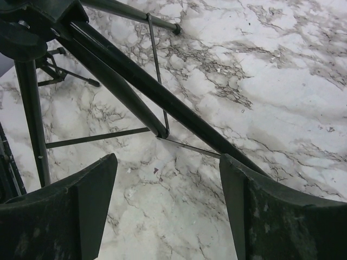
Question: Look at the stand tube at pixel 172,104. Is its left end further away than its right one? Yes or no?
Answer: No

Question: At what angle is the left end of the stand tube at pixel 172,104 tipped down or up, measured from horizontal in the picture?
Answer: 38° up

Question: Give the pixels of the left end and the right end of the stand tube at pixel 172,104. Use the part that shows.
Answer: 70,24 and 265,178

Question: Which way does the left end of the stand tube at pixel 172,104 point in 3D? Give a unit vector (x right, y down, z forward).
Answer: (-0.76, -0.56, -0.32)

